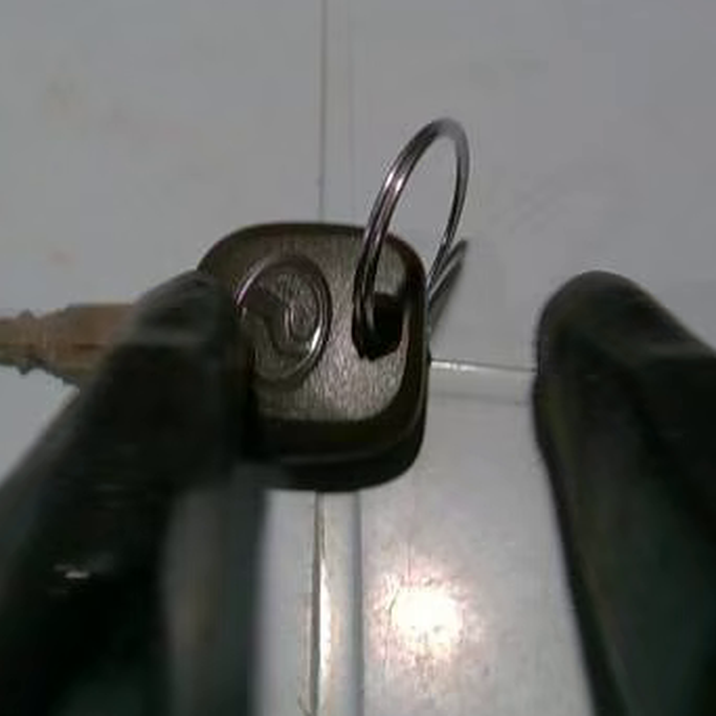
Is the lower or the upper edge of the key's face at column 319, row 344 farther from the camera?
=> The upper edge
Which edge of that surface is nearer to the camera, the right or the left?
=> The right edge
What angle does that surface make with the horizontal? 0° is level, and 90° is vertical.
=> 3°
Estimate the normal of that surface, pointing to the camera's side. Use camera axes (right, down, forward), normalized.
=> x=-0.09, y=-0.52, z=-0.85
